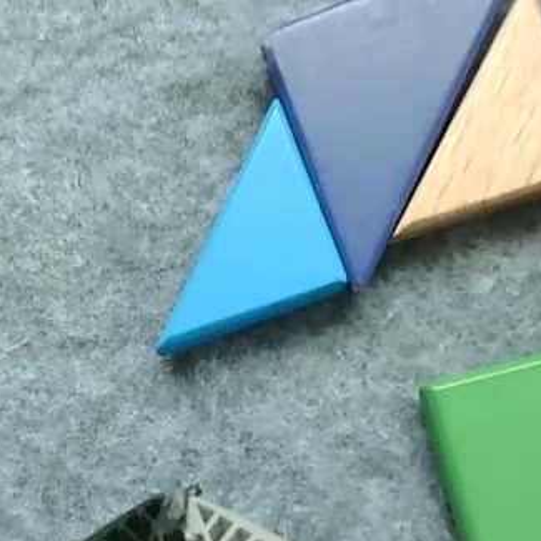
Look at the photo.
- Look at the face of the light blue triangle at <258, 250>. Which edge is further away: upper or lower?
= the upper edge
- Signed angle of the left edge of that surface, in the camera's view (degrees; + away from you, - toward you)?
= 4
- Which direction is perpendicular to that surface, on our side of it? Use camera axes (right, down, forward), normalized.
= [-0.06, -0.22, -0.97]
